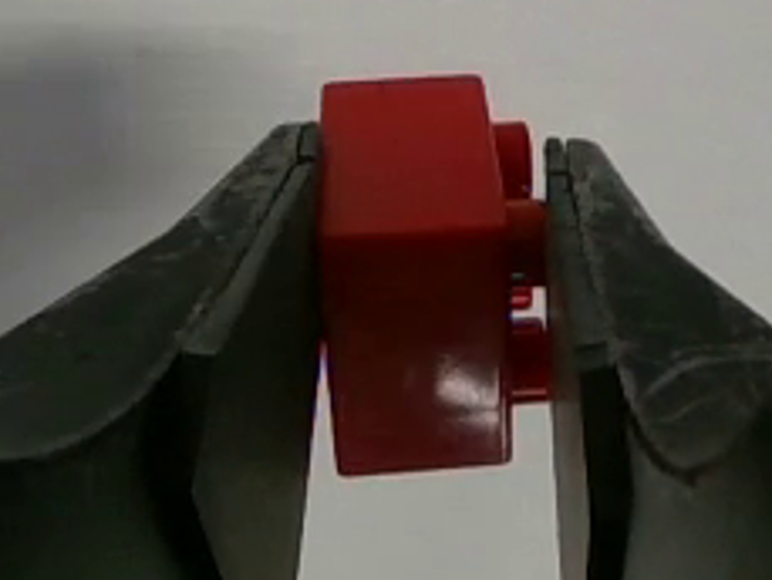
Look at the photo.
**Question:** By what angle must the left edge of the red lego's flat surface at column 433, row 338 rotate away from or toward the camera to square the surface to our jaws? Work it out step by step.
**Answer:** Normal (right, down, forward): x=0.04, y=0.58, z=-0.82
Line between the fingertips: x=1.00, y=0.01, z=-0.08
Result: turn it 7° away from the camera

